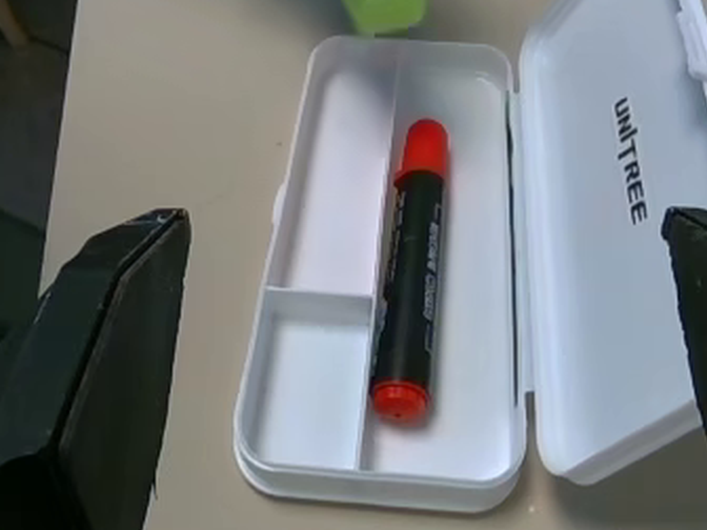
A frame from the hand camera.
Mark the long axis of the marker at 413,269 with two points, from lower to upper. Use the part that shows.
397,422 and 427,120
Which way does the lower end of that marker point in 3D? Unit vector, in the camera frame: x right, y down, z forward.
[-0.13, 0.80, -0.59]
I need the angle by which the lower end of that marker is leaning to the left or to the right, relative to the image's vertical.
6° to the left
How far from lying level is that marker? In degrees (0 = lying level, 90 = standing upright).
0°
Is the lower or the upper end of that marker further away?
The upper end
